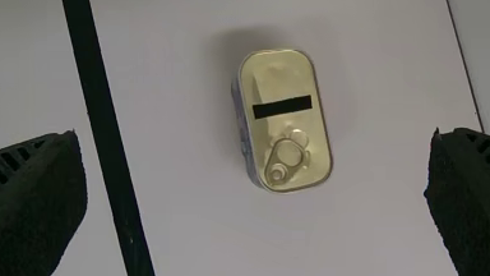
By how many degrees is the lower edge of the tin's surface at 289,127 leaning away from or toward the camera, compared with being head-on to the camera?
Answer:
6 deg toward the camera
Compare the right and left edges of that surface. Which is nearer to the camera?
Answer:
the left edge
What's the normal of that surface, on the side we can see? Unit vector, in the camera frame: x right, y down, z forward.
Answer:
x=0.14, y=-0.09, z=-0.99
